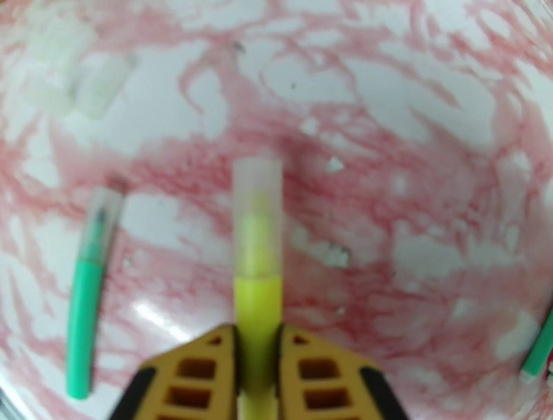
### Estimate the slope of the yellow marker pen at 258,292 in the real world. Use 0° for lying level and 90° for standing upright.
2 degrees

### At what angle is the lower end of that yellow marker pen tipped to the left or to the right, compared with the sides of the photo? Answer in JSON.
{"direction": "none", "degrees": 0}

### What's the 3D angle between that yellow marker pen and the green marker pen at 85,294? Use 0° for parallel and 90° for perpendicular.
17 degrees

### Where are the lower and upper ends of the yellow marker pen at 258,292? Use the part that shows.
258,419 and 258,157

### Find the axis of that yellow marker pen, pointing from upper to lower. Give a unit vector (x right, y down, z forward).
(0.00, 1.00, -0.03)

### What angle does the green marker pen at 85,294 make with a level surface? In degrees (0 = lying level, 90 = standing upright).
2 degrees

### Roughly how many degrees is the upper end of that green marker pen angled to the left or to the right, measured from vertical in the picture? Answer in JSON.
{"direction": "right", "degrees": 8}

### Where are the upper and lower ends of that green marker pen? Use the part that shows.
108,188 and 78,399

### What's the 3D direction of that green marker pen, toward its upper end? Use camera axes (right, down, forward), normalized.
(0.28, -0.96, 0.07)

